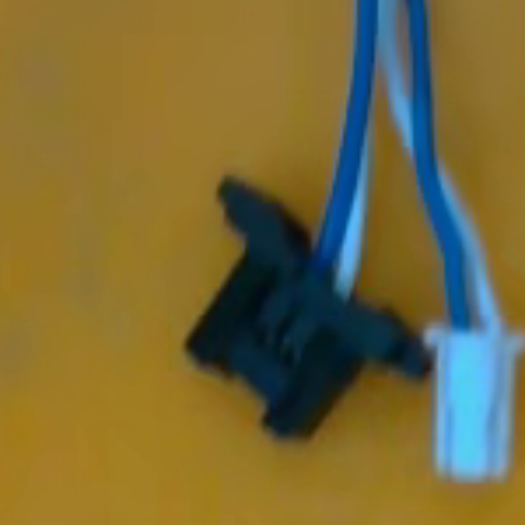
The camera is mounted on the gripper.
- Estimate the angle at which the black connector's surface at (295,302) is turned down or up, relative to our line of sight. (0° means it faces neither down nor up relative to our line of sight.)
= up by 2°
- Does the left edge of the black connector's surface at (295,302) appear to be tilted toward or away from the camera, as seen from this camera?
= away from the camera
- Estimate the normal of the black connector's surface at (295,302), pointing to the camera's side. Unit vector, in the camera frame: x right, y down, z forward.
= (-0.39, -0.06, -0.92)
